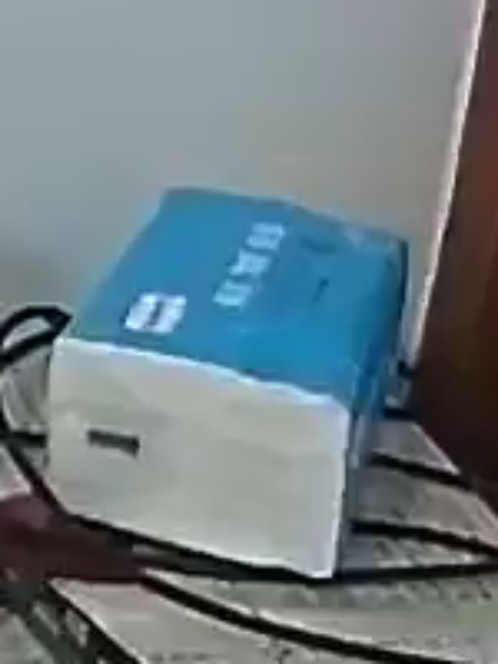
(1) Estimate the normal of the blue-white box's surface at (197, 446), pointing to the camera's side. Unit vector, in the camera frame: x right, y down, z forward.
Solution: x=-0.18, y=0.32, z=-0.93
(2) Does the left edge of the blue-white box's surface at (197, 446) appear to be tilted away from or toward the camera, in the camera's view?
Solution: Away.
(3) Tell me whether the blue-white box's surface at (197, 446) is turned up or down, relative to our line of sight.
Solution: Down.
